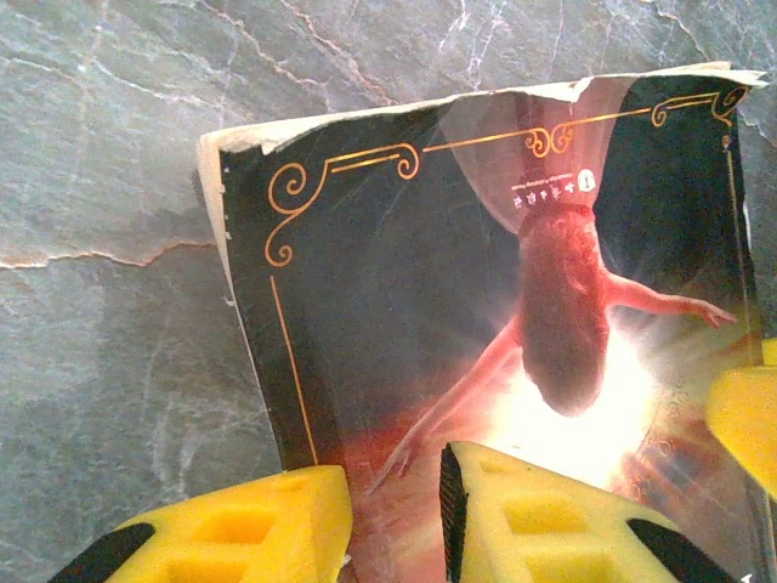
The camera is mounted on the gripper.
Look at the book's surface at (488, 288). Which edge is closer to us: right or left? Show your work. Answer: Normal (right, down, forward): x=0.40, y=0.09, z=-0.91
Result: Left.
